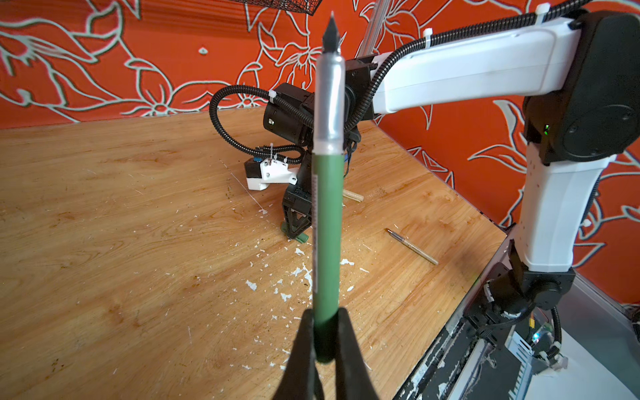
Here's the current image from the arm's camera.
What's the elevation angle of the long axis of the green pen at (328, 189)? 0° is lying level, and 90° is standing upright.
51 degrees

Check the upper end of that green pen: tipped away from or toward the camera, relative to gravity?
Away from the camera

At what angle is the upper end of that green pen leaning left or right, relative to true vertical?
Left by 25 degrees

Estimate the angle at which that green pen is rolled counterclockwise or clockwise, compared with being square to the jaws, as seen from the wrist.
Clockwise by 1 degree

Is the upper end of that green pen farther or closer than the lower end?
Closer

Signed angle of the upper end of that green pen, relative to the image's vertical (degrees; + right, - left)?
1

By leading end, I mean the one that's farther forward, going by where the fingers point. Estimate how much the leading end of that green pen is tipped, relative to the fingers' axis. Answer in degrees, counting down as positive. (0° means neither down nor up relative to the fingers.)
-71

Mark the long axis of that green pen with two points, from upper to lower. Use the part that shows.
(332, 13) and (325, 362)

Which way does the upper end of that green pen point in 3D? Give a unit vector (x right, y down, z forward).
[0.01, -0.99, -0.16]

